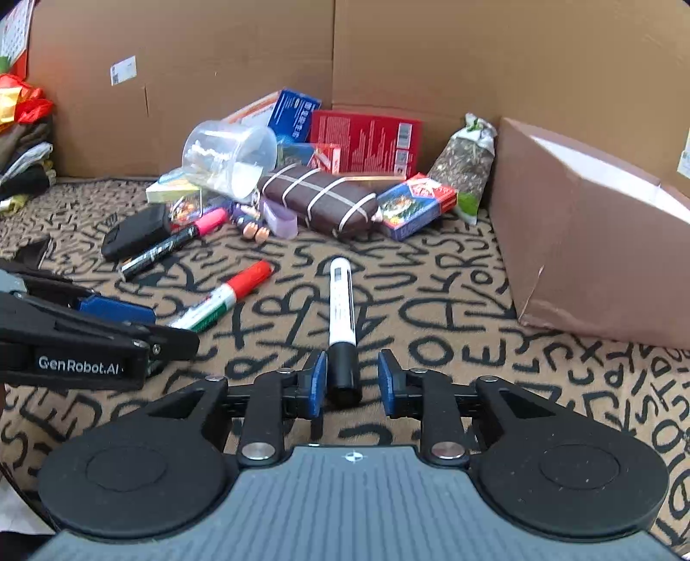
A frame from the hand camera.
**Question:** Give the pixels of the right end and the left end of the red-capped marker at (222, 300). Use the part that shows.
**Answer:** (269, 264) and (177, 336)

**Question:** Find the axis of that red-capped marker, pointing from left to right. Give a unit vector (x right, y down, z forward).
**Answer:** x=0.48, y=-0.50, z=0.72

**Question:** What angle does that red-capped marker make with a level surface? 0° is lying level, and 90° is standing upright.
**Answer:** 1 degree.

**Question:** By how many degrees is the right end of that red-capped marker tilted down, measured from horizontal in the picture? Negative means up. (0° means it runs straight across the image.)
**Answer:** -38

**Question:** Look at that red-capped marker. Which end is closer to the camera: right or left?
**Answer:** Left.

